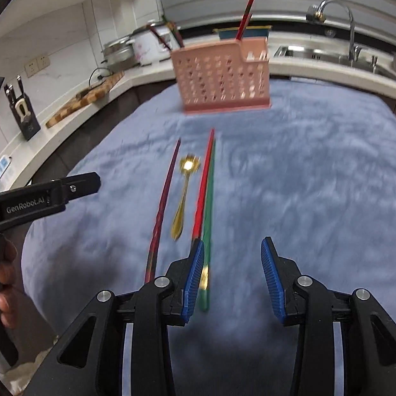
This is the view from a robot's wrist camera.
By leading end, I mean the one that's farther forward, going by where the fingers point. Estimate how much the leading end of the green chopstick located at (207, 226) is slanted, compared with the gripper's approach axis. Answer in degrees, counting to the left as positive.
2
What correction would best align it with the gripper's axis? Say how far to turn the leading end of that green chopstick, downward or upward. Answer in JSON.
{"turn": "down", "degrees": 34}
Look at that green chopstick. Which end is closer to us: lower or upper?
The lower end.
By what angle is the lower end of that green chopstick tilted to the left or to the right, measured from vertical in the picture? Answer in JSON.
{"direction": "left", "degrees": 3}
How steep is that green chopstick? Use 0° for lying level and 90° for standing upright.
1 deg.
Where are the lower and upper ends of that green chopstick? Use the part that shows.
(204, 311) and (213, 140)
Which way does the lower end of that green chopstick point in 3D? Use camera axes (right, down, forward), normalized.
(-0.09, 0.76, -0.65)
